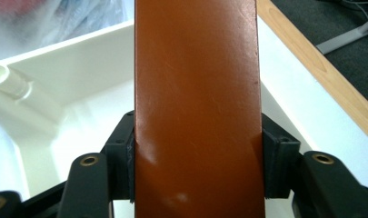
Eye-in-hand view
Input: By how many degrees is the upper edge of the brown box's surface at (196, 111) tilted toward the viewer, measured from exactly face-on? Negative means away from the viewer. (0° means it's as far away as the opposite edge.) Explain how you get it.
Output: Normal (right, down, forward): (0.06, -0.06, -1.00)
Result: -3
